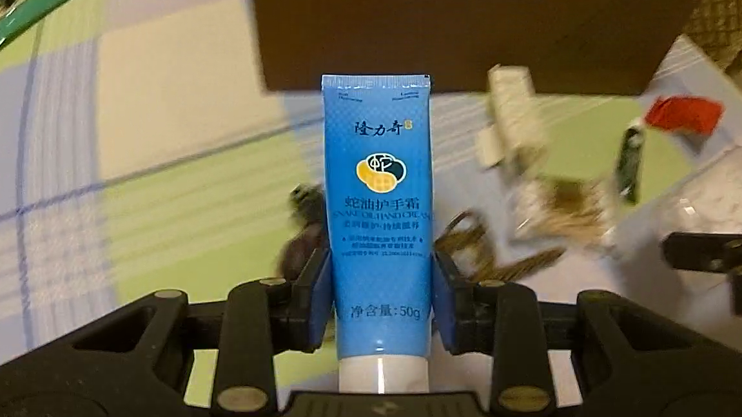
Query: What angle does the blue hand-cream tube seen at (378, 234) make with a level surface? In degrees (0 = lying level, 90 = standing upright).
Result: 30°
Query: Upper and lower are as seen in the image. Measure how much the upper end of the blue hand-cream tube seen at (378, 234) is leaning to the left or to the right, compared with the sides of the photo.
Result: 5° left
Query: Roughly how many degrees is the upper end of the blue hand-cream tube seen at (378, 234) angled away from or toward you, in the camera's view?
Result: 5° toward
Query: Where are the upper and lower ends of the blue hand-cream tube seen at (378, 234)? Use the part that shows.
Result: (365, 74) and (392, 393)
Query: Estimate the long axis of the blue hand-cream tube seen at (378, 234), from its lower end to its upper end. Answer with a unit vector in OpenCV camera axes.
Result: x=-0.08, y=-1.00, z=-0.02
